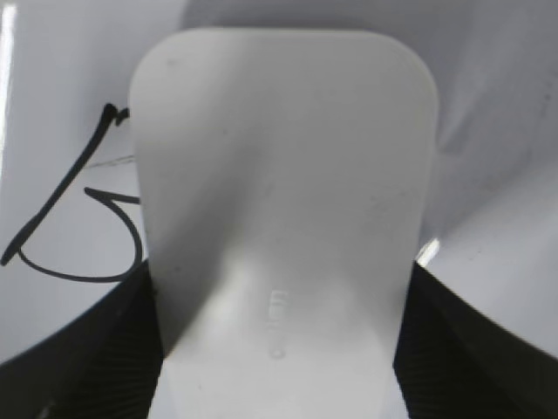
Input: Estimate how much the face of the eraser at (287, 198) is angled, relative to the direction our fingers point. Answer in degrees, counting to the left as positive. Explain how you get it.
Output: Normal (right, down, forward): x=-0.02, y=0.38, z=-0.93
Fingers: x=-0.02, y=-0.45, z=0.89
Result: 3
